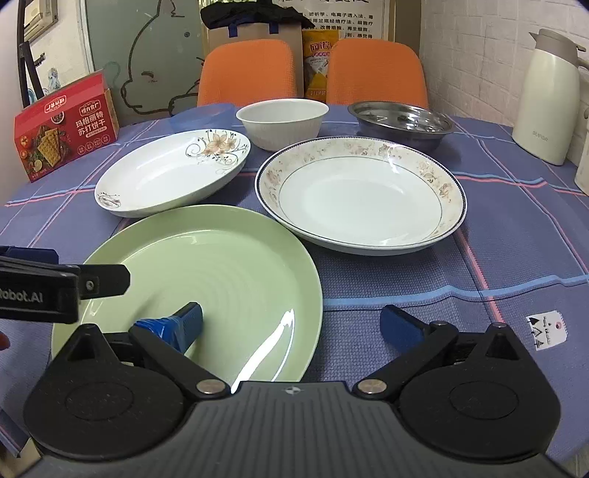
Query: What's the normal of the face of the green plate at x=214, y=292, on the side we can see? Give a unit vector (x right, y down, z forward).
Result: [-0.06, -0.71, -0.70]
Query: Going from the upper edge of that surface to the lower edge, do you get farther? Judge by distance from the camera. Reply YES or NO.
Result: NO
